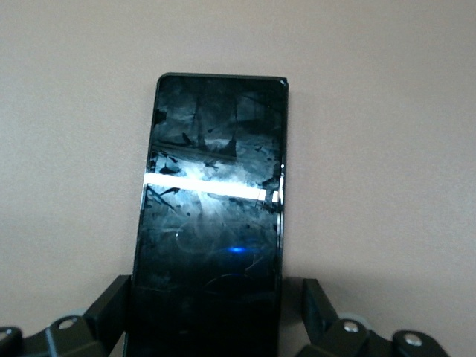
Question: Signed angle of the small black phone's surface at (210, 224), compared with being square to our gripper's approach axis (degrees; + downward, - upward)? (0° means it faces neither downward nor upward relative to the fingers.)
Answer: -17

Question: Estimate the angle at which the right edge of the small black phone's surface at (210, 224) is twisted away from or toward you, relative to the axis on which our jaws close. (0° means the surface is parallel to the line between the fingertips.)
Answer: toward by 3 degrees

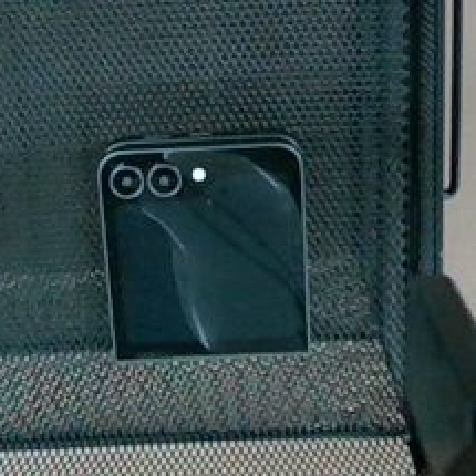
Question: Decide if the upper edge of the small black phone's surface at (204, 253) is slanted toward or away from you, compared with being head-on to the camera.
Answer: toward

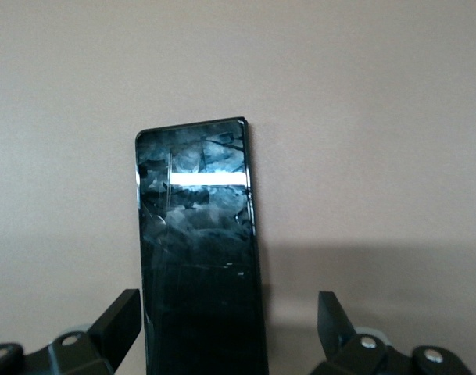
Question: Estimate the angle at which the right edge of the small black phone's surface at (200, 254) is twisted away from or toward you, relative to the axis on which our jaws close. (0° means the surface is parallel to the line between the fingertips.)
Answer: toward by 10 degrees

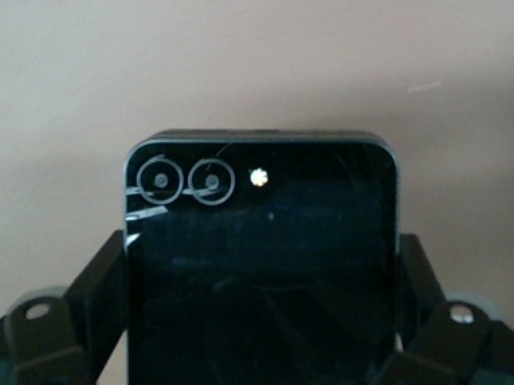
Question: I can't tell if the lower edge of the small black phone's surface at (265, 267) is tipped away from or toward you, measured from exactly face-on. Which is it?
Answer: away

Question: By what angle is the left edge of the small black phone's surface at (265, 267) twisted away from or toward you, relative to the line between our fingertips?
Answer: toward by 1 degree

